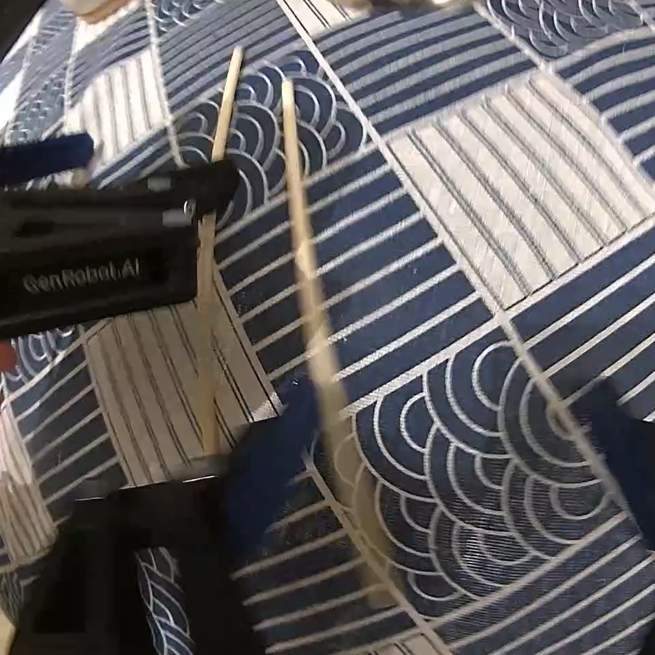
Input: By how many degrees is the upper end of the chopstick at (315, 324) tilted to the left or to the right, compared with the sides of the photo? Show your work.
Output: Ends: upper (287, 79); lower (375, 563)
Result: 10° to the left
